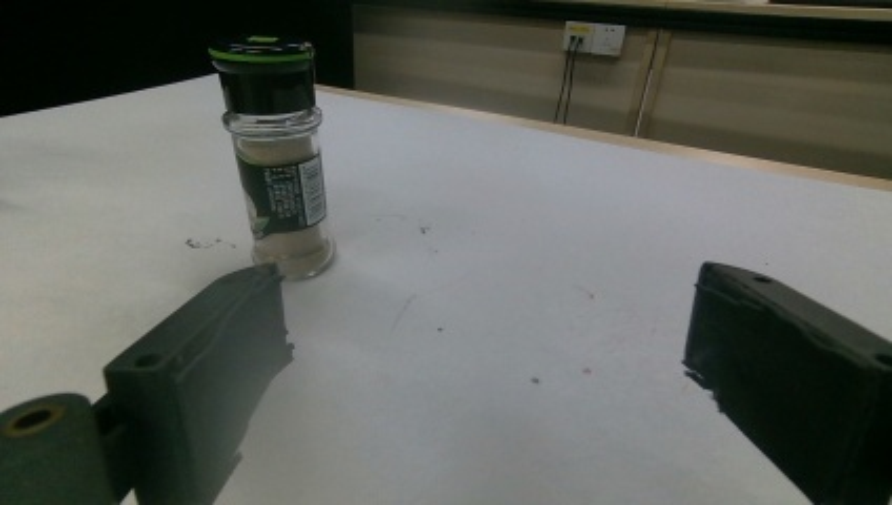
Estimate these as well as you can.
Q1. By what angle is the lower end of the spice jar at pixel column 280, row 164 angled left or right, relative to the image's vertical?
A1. 10 deg right

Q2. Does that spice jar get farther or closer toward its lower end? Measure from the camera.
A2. farther

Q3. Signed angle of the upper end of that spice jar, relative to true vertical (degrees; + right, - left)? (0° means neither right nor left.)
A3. 0

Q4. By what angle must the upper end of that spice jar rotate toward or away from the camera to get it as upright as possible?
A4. turn it 3 deg toward the camera

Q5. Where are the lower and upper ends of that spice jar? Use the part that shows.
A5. column 300, row 279 and column 258, row 36

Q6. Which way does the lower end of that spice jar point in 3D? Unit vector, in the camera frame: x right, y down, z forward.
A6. [-0.01, 0.87, 0.49]

